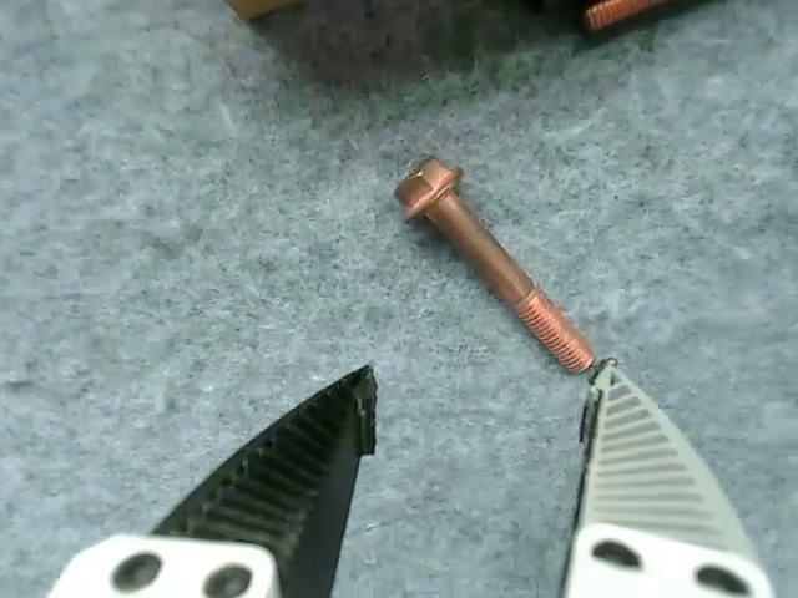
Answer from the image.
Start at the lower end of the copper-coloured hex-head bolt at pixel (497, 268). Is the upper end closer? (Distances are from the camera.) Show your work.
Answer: Ends: upper (410, 173); lower (588, 367)
Axis, lower to upper (right, down, forward): (-0.68, -0.69, -0.23)
Result: yes
